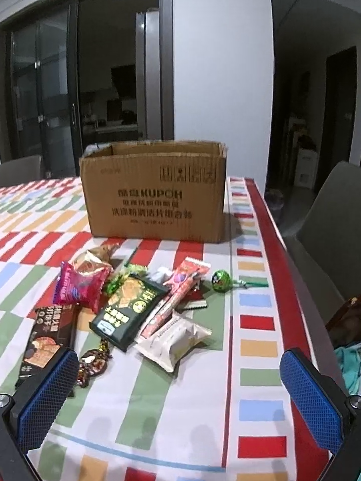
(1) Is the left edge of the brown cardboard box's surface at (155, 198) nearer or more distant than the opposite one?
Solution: more distant
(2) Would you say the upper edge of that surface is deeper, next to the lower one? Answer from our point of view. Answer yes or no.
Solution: no
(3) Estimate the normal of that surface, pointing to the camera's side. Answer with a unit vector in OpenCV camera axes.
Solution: x=-0.15, y=0.53, z=-0.83
